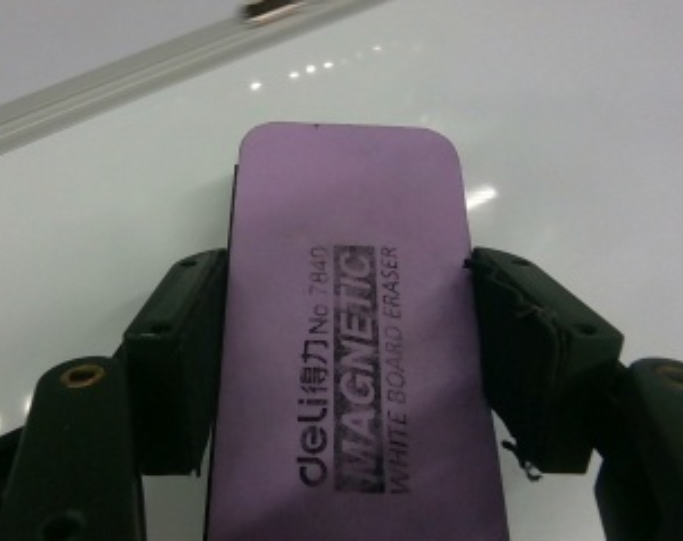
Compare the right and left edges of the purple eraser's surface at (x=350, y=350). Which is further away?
right
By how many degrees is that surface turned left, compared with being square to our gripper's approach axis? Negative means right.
-4
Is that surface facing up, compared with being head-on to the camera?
yes
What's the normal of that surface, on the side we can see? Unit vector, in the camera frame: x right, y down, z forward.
[0.12, -0.42, -0.90]
